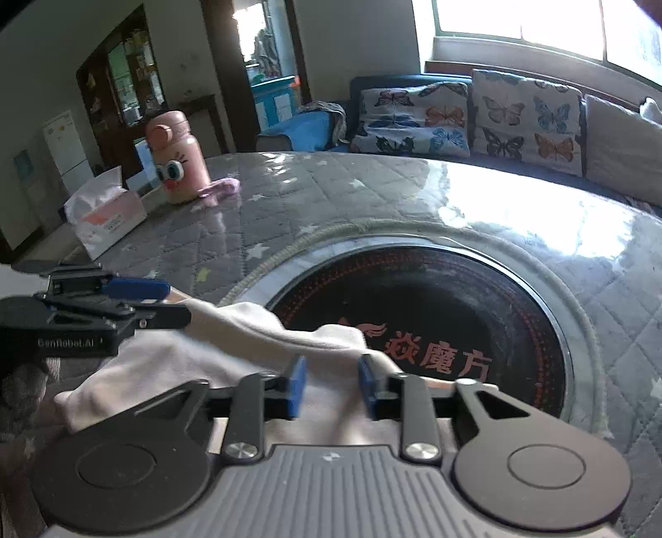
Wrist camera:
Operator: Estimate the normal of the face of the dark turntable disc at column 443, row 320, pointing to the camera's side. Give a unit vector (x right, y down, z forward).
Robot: (-0.15, -0.76, -0.63)
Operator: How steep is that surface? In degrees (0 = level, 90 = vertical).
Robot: 1°
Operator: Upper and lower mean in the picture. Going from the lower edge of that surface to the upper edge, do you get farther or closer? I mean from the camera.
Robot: farther
